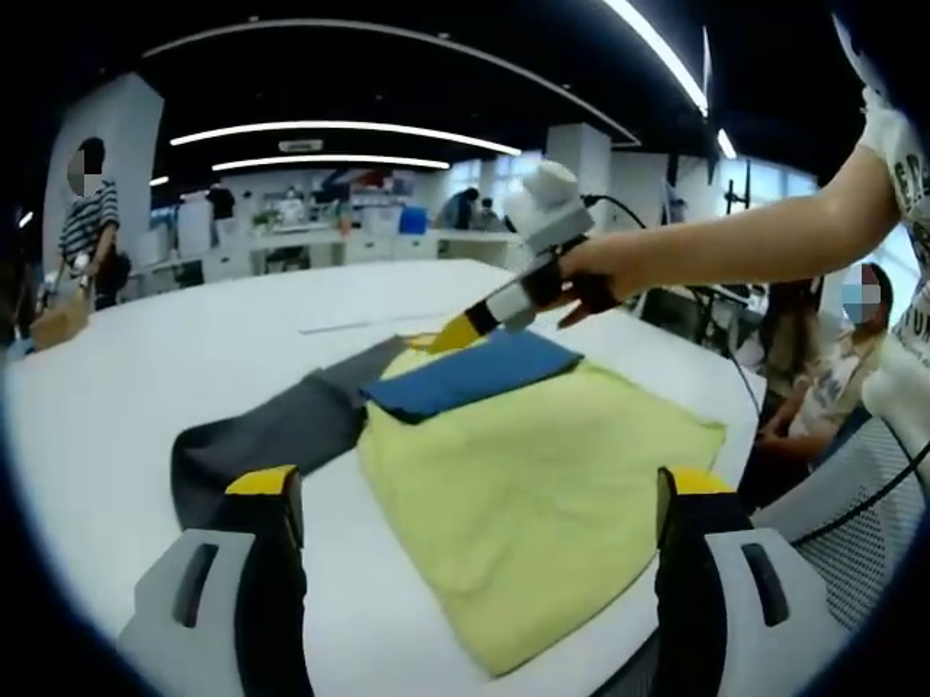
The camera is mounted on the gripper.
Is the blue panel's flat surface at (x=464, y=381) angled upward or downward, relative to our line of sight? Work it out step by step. Normal (right, down, forward): x=0.07, y=-0.91, z=-0.41
Result: upward
